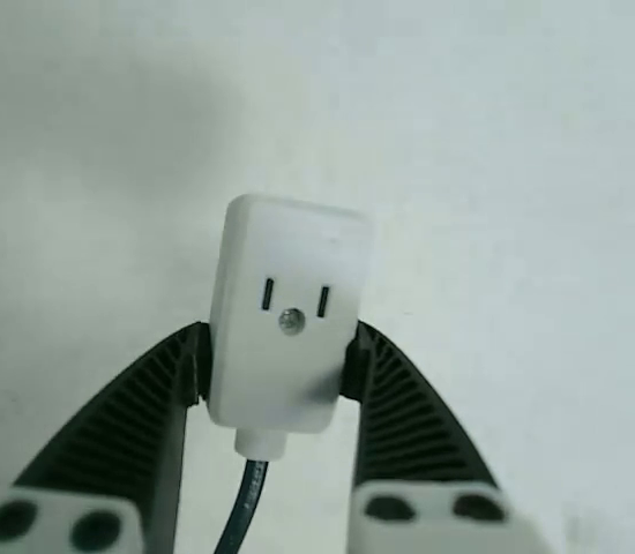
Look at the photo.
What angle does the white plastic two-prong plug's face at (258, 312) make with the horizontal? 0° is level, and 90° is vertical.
17 degrees

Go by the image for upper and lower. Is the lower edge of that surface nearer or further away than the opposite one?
further away

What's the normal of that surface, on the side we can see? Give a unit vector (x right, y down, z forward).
[0.17, 0.13, -0.98]

